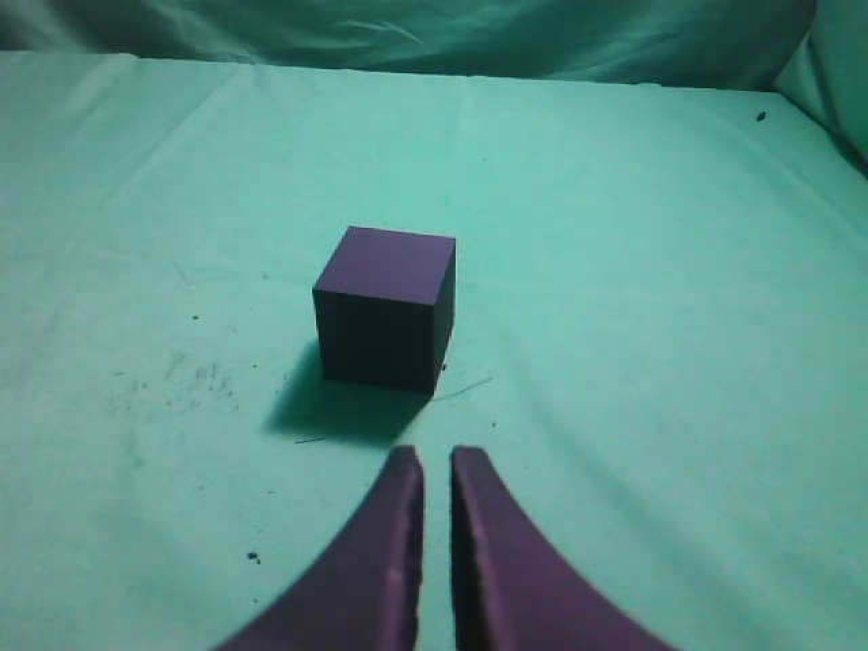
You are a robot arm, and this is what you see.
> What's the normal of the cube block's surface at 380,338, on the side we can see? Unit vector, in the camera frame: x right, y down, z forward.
(-0.22, 0.62, -0.76)
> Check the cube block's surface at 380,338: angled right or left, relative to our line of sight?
Left.
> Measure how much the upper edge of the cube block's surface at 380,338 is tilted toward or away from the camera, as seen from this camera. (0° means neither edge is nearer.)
Toward by 41 degrees.
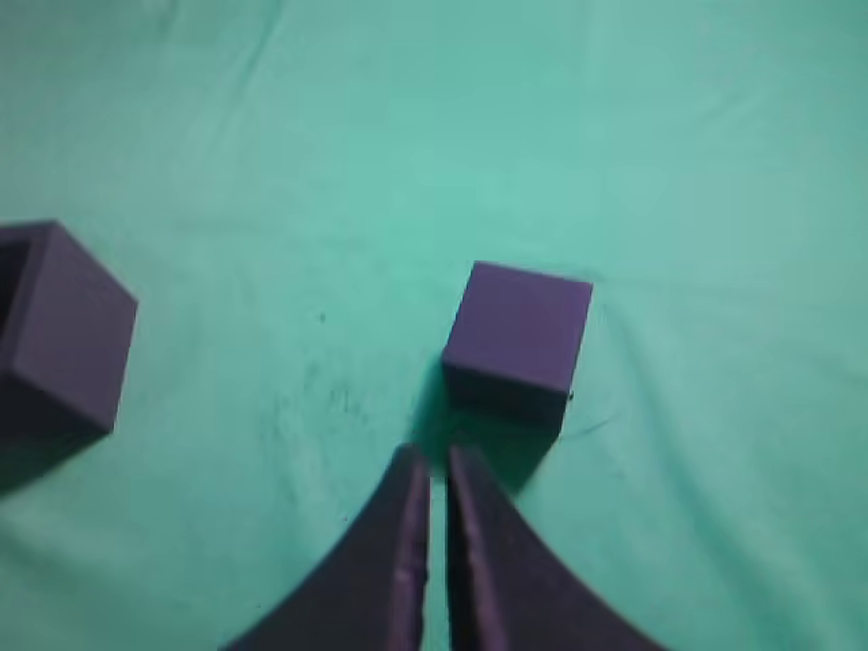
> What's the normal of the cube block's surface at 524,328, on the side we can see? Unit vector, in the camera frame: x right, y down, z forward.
(-0.11, -0.48, -0.87)
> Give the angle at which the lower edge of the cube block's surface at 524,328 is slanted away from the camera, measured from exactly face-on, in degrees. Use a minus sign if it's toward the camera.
-28
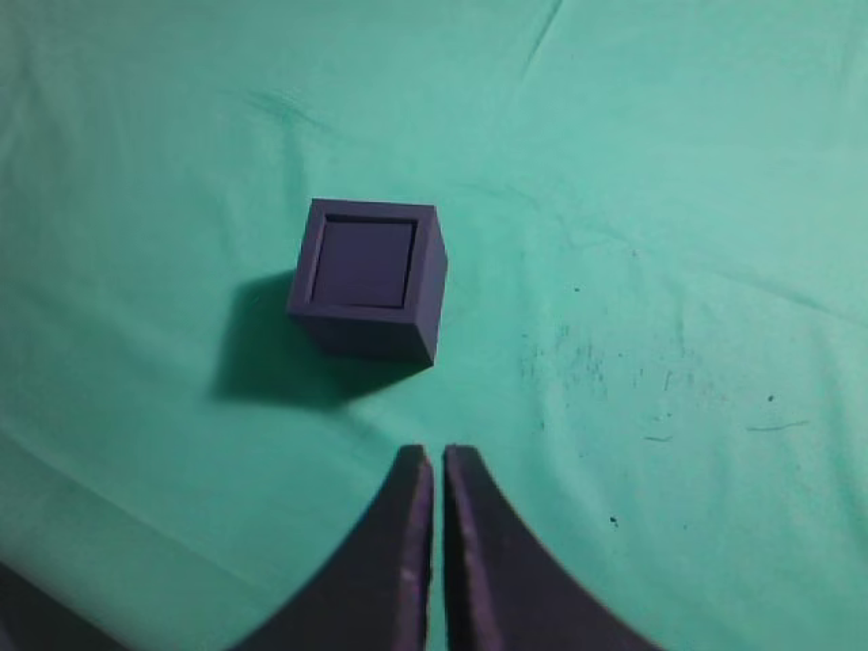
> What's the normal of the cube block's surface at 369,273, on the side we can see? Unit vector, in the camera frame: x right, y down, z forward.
(-0.16, -0.37, -0.91)
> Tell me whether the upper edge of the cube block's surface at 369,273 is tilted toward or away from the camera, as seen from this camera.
Away.
